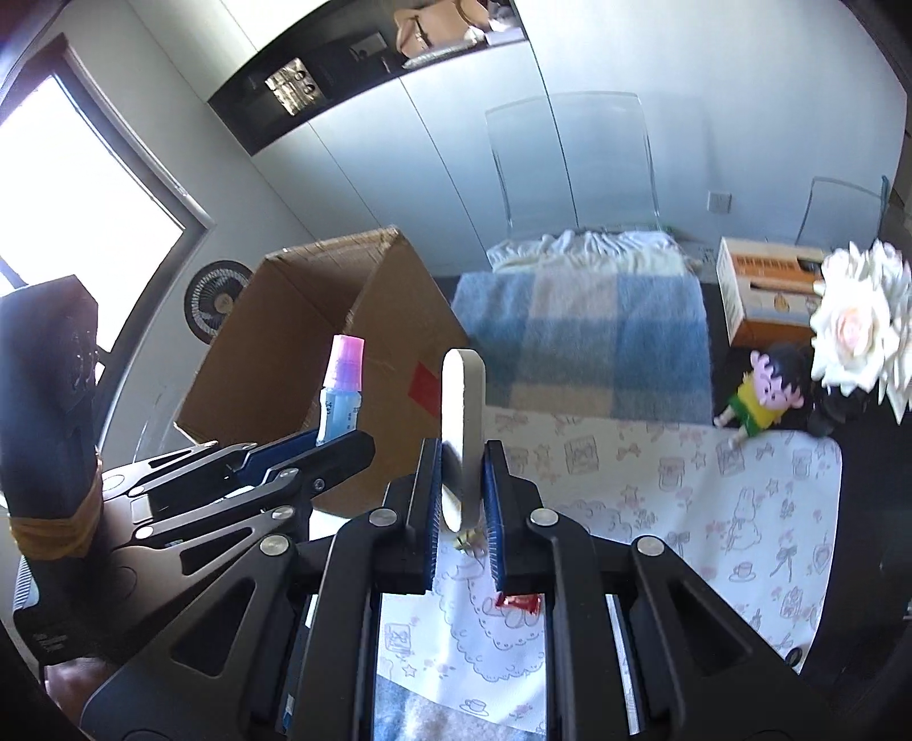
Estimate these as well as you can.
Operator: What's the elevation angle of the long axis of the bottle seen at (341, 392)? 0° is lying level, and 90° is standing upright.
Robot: 16°
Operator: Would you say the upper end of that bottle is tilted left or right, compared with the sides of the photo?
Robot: right
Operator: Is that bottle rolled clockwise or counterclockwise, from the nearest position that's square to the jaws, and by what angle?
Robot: 7° clockwise
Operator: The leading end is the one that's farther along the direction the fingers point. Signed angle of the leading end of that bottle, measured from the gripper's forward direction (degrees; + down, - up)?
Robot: -63
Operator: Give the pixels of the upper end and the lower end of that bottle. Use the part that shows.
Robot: (350, 336) and (334, 448)
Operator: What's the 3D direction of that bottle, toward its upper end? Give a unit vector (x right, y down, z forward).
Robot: [0.11, -0.98, 0.18]
